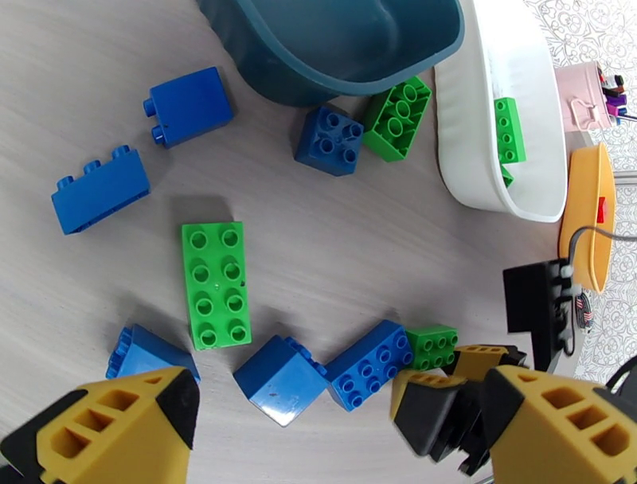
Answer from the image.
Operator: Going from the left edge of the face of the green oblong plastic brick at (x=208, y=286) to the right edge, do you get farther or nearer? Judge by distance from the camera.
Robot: Farther.
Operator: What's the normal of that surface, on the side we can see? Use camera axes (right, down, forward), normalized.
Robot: x=0.47, y=0.02, z=-0.88
